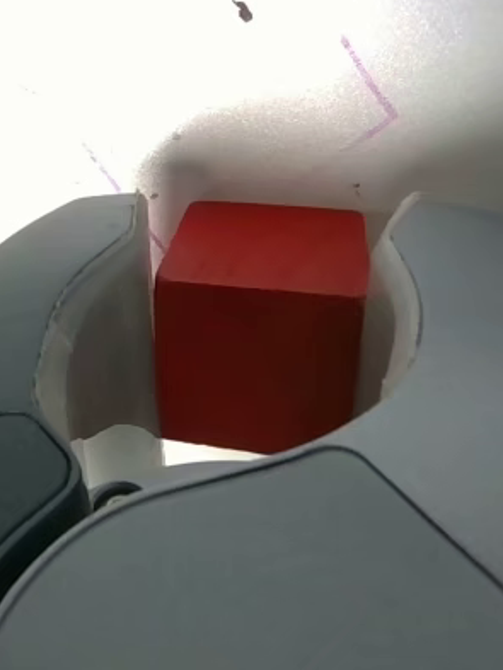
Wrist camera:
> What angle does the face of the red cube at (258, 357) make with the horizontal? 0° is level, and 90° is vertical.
6 degrees
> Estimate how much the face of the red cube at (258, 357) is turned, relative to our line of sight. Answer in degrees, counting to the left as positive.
8
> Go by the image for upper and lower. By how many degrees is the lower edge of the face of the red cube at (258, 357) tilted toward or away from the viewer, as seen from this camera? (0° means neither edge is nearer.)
away by 29 degrees
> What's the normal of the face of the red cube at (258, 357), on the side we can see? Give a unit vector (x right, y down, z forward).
[-0.14, 0.46, -0.88]
